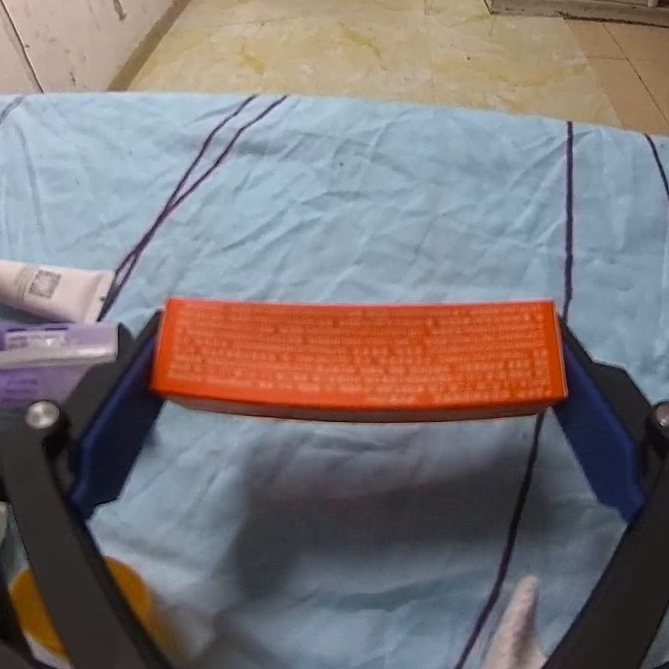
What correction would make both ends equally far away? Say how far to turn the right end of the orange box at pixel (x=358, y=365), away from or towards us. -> turn it away from us by 1 deg
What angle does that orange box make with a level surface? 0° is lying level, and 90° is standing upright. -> 5 deg
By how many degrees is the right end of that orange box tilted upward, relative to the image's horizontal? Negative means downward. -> 1
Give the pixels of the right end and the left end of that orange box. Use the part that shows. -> (x=564, y=351) and (x=152, y=356)
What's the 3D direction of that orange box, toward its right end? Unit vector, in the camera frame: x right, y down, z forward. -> x=1.00, y=-0.01, z=-0.06
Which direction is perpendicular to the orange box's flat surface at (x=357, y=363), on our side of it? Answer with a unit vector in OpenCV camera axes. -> x=-0.06, y=-0.34, z=-0.94
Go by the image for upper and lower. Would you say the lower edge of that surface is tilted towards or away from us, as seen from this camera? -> towards
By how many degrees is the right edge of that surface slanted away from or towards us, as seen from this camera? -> towards by 1 deg
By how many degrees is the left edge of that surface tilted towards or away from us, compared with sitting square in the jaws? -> away by 1 deg
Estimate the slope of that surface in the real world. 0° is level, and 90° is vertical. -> 6 deg
